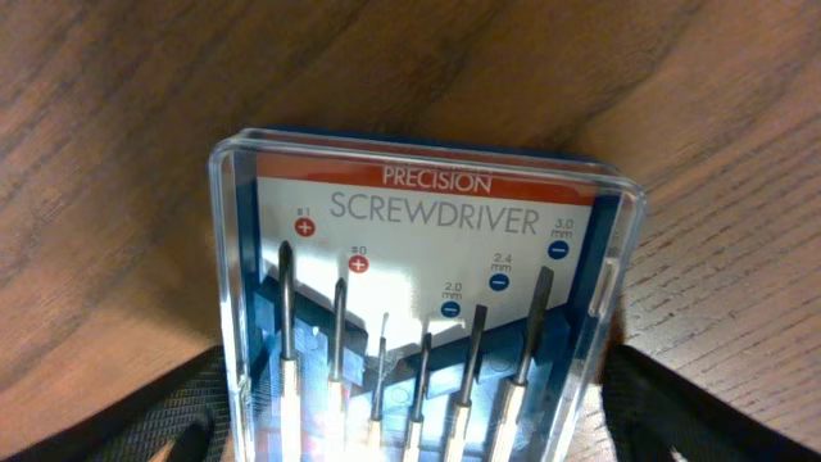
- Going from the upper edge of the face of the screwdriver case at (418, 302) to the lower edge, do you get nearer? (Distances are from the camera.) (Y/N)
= N
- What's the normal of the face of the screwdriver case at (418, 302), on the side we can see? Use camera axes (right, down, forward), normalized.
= [-0.03, 0.35, -0.94]
